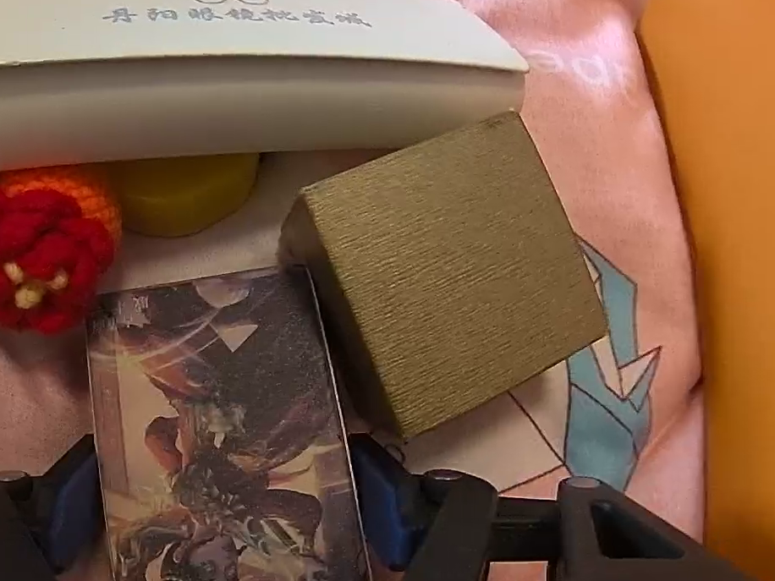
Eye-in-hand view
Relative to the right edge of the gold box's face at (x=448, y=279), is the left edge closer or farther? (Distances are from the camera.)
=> Closer
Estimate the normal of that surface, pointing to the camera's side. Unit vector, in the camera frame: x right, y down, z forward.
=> [0.25, -0.12, -0.96]
